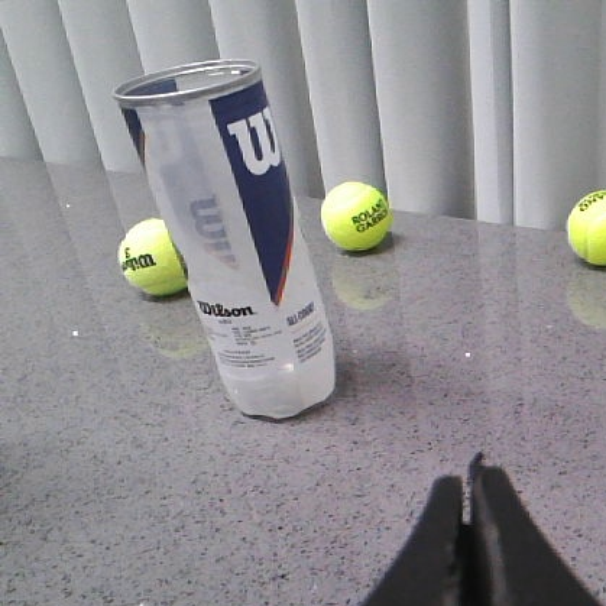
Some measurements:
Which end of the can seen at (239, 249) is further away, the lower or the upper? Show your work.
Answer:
Ends: lower (292, 415); upper (181, 65)
Axis, upper to lower (right, down, forward): (0.21, 0.82, 0.53)
Result: Lower
